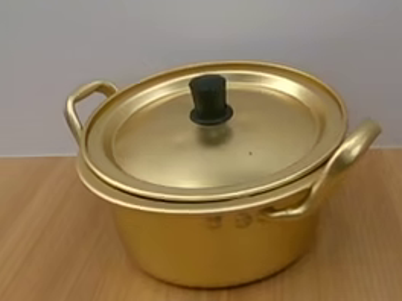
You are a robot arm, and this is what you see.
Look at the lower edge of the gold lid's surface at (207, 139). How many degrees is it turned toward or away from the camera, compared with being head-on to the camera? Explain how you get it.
Normal (right, down, forward): x=-0.13, y=-0.88, z=-0.47
Result: toward the camera by 63°
